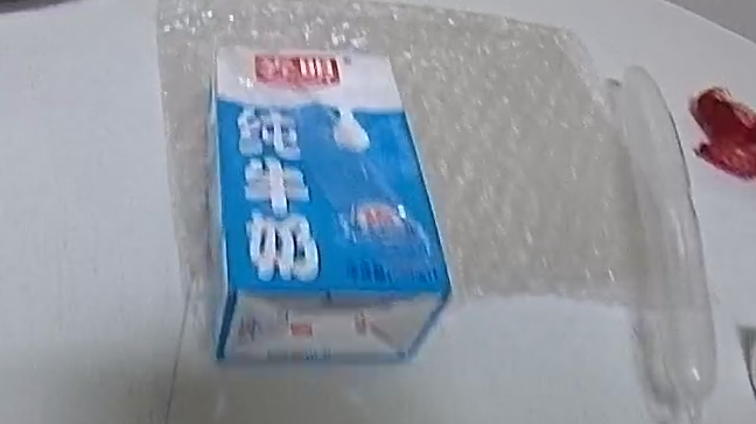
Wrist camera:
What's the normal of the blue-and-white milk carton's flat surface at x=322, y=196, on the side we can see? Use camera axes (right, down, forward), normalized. [0.28, -0.63, -0.73]
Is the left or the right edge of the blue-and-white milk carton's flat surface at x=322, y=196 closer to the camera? Left
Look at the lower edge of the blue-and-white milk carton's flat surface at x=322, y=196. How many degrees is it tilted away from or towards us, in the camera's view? Towards by 41°
